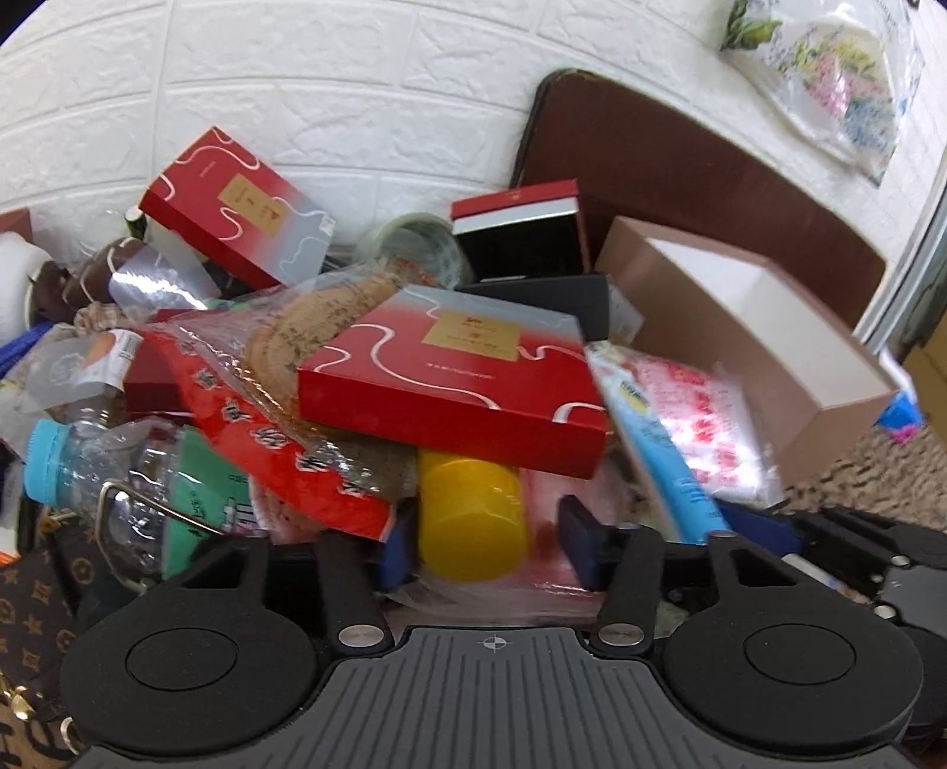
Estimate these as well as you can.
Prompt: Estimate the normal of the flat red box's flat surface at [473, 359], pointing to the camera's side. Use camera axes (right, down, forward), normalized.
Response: [0.16, -0.87, -0.46]

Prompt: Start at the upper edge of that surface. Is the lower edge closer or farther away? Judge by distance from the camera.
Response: Closer.

